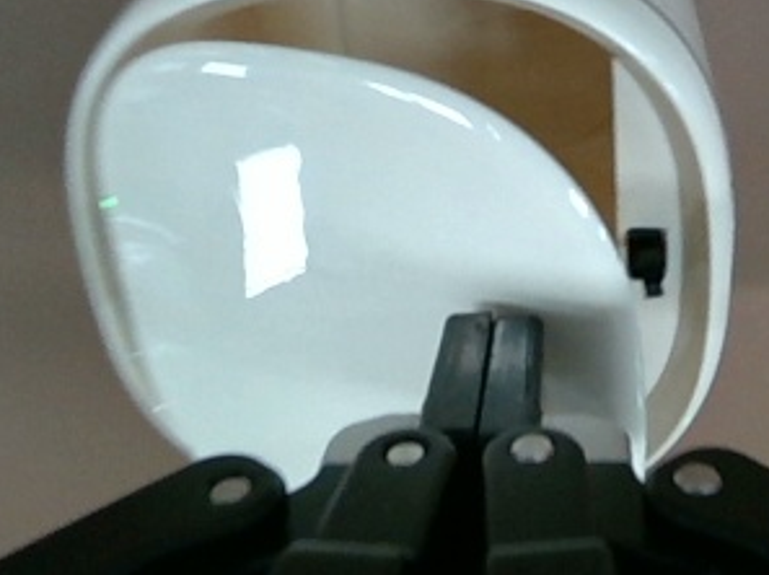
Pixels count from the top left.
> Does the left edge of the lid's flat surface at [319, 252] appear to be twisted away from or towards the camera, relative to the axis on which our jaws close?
Away from the camera
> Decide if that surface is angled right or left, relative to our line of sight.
Left
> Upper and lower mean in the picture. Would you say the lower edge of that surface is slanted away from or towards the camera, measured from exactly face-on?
Away from the camera
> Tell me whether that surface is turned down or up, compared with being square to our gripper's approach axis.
Down
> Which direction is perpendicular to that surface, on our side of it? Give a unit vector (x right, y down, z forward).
x=-0.30, y=0.57, z=-0.77
